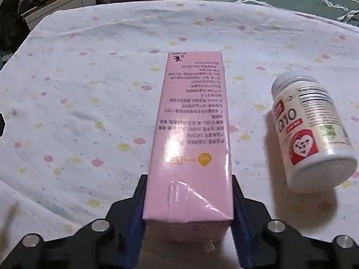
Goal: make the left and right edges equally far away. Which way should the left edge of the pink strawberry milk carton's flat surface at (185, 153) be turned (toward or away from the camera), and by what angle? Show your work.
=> Normal (right, down, forward): x=-0.08, y=-0.59, z=-0.81
Result: Turn it toward the camera by 4 deg
